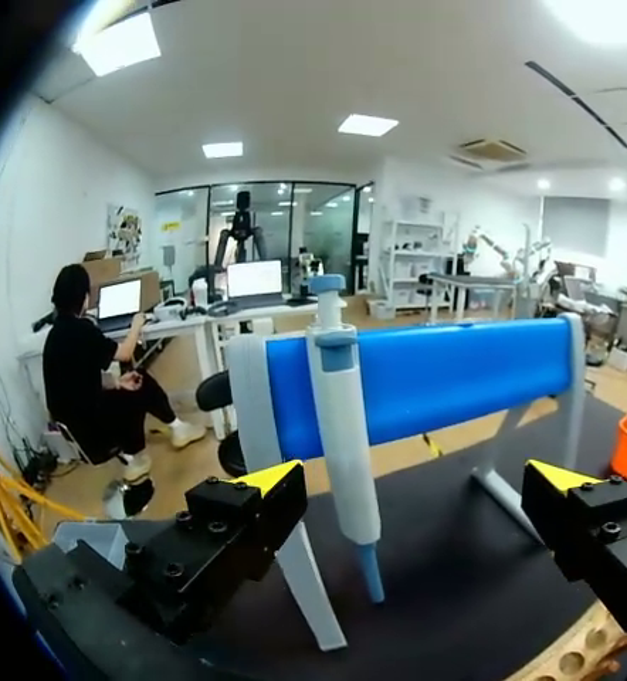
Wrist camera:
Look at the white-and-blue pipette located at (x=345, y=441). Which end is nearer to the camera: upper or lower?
upper
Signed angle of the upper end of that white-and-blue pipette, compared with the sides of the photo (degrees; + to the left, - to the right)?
9
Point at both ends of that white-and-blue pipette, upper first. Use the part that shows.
(x=326, y=275) and (x=380, y=602)
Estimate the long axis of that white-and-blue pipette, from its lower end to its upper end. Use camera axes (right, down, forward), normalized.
[-0.11, -0.99, -0.08]
